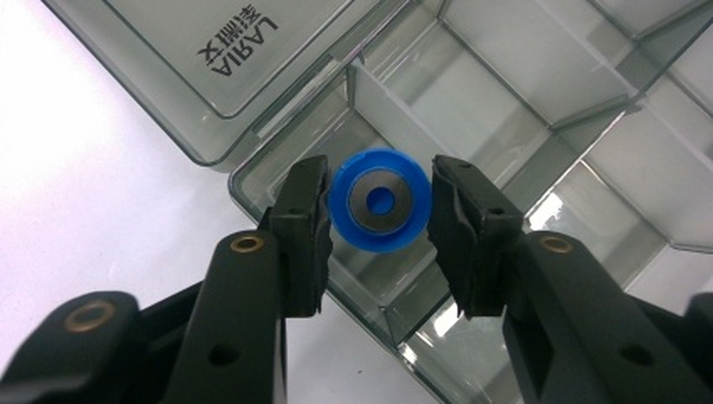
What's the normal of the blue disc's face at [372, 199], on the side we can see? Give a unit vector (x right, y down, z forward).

x=0.02, y=0.14, z=-0.99

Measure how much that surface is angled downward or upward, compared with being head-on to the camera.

8° down.

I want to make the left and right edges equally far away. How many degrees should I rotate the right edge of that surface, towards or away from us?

Turn it 3° towards us.

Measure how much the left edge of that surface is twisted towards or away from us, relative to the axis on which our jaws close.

1° towards.

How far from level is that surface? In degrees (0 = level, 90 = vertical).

10°.

